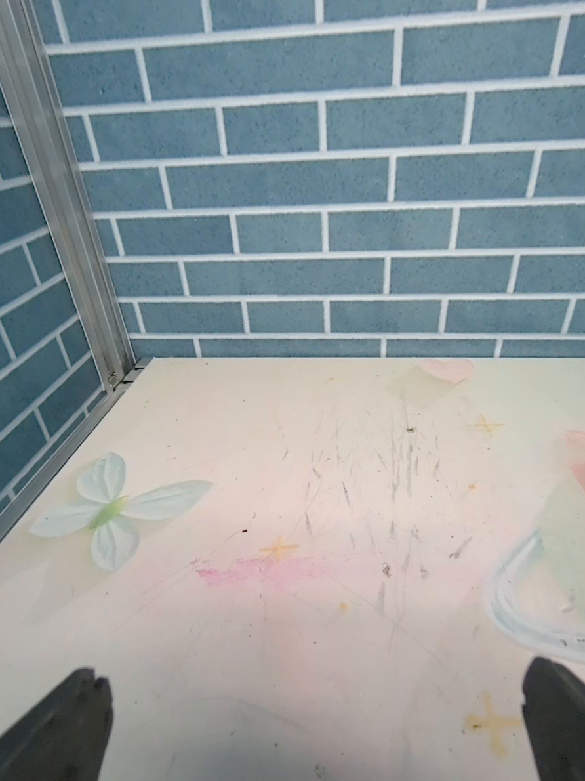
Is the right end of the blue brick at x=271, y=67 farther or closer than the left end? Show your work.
Ends: right x=392, y=56; left x=148, y=79
Axis, left to right (right, down, forward): (0.98, 0.00, -0.18)
Result: closer
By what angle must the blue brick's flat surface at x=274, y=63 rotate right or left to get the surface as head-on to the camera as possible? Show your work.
Normal (right, down, forward): (-0.15, 0.52, -0.84)
Result: turn it right by 11°
